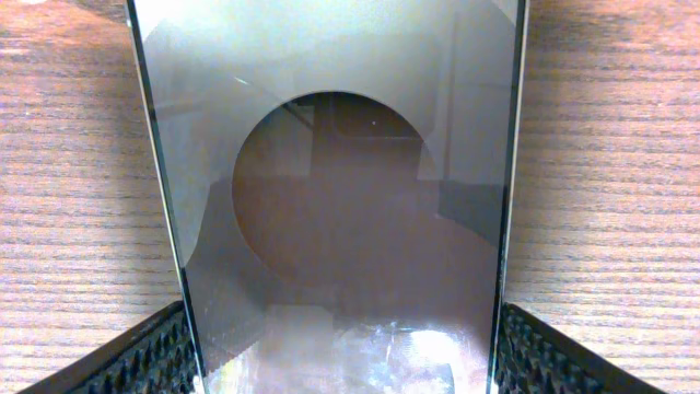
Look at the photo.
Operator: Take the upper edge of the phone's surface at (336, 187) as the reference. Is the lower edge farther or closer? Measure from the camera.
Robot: farther
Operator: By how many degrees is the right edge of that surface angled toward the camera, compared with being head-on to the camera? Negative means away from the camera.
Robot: 2
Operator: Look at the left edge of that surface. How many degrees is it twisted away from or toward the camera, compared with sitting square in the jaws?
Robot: 0 deg
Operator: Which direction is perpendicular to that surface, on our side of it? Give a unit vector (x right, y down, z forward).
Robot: x=0.00, y=0.31, z=-0.95
